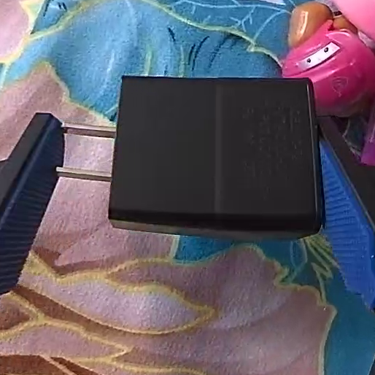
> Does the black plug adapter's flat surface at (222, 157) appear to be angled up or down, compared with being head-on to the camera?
up
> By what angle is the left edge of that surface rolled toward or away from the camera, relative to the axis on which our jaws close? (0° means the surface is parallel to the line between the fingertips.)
0 deg
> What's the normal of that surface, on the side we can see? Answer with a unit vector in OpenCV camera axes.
(0.04, -0.19, -0.98)
